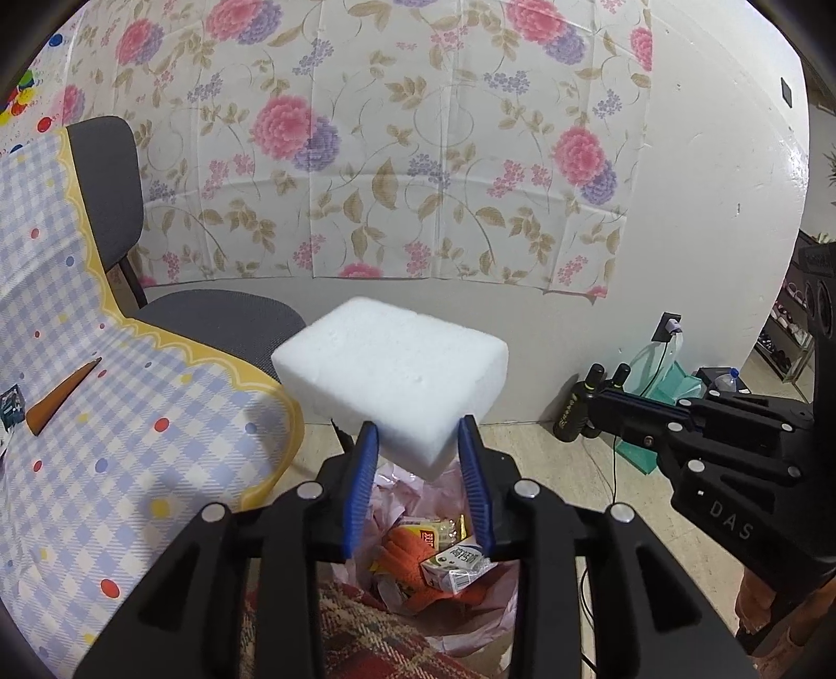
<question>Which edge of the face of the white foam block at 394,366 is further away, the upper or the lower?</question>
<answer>upper</answer>
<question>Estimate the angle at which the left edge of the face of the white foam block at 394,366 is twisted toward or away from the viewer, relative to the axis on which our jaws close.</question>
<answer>6 degrees away</answer>
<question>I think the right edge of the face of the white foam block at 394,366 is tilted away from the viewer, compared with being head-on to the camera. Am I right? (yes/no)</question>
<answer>no</answer>
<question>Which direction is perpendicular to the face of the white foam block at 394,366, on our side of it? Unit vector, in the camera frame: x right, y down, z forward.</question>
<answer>x=-0.09, y=-0.77, z=-0.63</answer>
